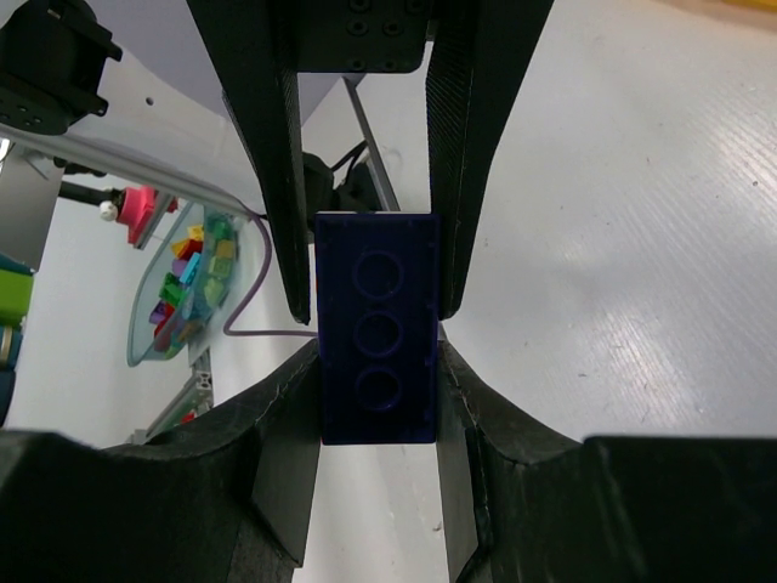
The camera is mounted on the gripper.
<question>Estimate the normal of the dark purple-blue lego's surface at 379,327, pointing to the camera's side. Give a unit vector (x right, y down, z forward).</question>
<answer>[0.03, 0.22, -0.98]</answer>
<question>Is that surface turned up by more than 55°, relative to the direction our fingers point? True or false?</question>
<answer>false</answer>
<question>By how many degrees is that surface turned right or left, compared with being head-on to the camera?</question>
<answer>right by 1°</answer>
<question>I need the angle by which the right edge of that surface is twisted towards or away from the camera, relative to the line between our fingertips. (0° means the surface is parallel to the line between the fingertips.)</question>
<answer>away by 4°</answer>
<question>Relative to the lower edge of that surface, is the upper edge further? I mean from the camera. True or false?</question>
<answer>false</answer>
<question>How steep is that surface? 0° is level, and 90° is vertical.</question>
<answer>56°</answer>
